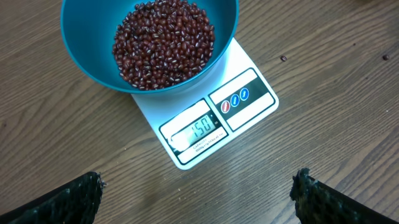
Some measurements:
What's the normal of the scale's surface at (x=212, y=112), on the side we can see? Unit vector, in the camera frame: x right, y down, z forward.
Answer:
(0.02, -0.12, -0.99)
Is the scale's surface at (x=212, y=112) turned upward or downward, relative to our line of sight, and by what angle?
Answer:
Upward by 6°.
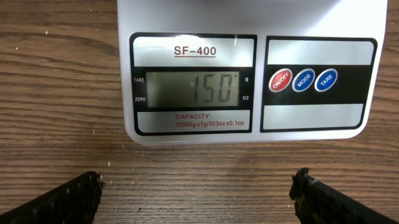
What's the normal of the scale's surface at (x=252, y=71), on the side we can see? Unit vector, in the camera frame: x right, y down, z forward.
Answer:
(0.10, 0.20, -0.97)
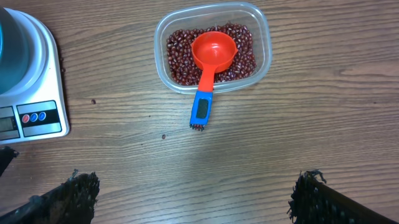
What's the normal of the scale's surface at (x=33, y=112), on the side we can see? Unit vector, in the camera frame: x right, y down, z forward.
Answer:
(0.01, 0.10, -0.99)
